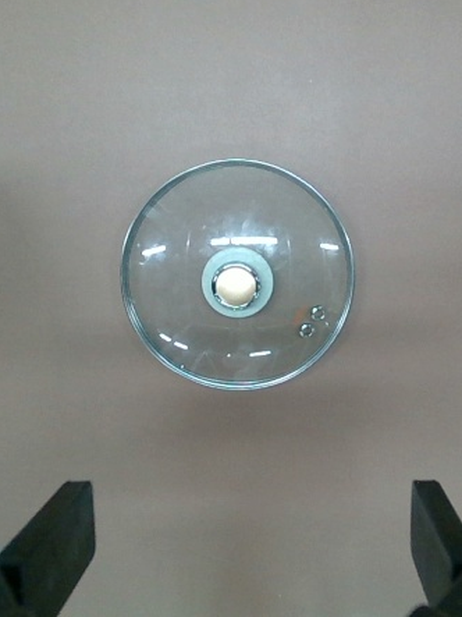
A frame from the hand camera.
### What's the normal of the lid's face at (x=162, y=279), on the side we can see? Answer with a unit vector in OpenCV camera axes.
(-0.08, 0.18, -0.98)

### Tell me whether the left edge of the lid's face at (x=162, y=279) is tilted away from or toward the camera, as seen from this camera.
away from the camera

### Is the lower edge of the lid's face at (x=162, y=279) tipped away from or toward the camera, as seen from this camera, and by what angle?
7° away from the camera

